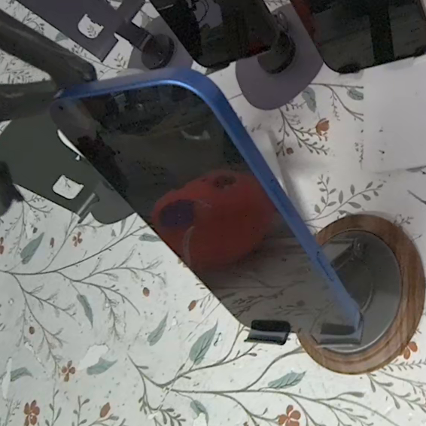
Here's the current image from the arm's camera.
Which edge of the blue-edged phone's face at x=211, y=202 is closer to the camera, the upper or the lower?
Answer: upper
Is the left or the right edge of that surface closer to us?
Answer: right
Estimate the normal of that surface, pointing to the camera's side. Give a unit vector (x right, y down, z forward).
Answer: [-0.41, 0.75, -0.52]
